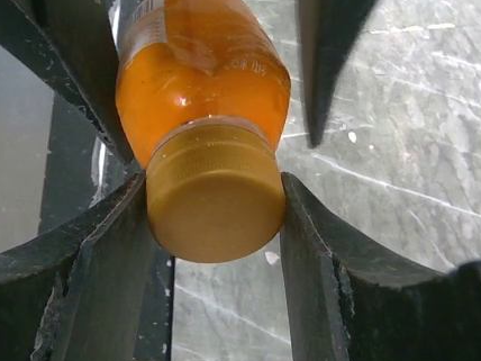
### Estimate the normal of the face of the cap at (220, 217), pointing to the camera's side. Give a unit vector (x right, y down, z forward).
x=0.14, y=0.67, z=-0.73

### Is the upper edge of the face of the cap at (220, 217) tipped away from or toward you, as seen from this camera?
toward

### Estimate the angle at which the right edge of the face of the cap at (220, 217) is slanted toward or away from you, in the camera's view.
9 degrees away

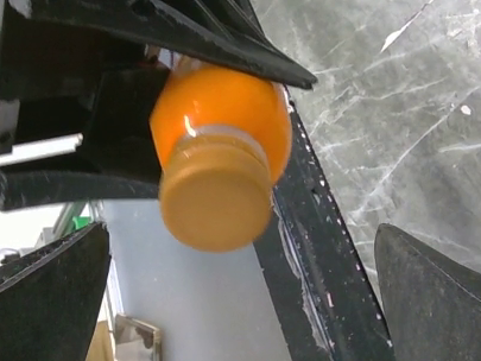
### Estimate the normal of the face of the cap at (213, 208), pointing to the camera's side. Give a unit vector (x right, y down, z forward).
x=0.01, y=0.45, z=-0.89

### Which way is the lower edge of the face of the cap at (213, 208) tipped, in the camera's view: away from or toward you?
away

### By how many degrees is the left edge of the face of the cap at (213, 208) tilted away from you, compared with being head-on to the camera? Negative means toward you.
3

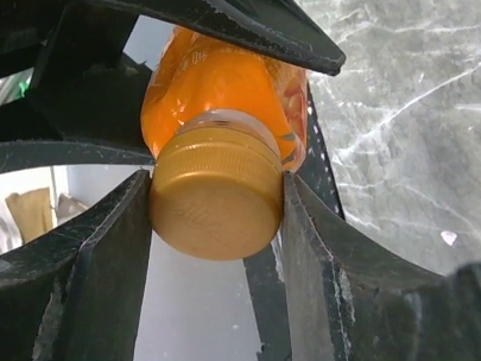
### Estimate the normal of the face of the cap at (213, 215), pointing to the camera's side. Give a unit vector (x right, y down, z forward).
x=-0.06, y=0.59, z=-0.81

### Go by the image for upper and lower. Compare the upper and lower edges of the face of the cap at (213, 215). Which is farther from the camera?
lower

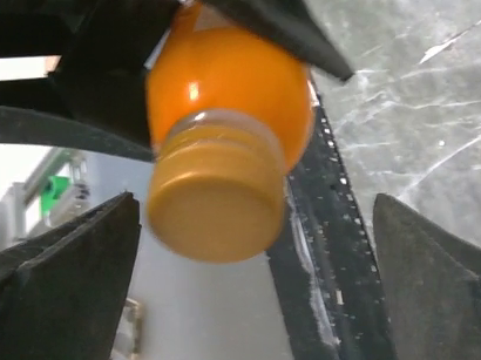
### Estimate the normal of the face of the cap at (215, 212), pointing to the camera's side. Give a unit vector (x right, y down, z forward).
x=-0.03, y=0.62, z=-0.79

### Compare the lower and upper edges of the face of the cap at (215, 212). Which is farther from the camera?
lower

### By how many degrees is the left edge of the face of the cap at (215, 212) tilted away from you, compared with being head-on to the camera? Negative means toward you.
6

